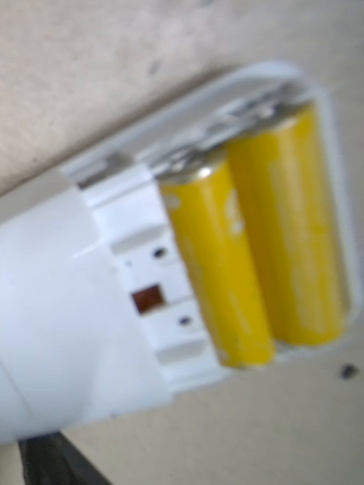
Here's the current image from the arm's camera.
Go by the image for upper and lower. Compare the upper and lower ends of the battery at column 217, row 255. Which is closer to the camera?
Upper.
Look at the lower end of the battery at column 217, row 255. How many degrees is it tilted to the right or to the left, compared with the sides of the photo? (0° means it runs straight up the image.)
Right by 16 degrees.
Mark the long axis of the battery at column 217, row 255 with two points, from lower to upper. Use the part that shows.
column 250, row 367 and column 187, row 154
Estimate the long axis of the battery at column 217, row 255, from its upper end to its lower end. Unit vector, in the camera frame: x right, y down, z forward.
[0.21, 0.85, 0.48]
